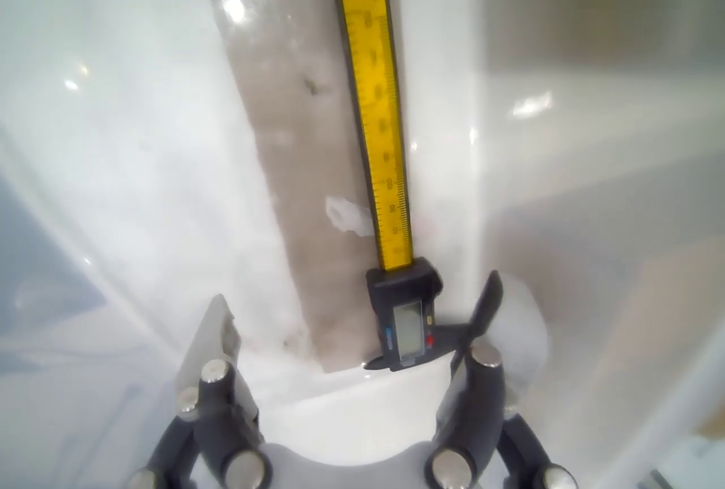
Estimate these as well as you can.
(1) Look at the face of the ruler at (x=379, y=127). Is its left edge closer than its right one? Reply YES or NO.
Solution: YES
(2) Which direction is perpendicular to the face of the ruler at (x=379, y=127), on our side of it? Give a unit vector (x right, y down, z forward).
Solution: (0.18, 0.43, -0.89)
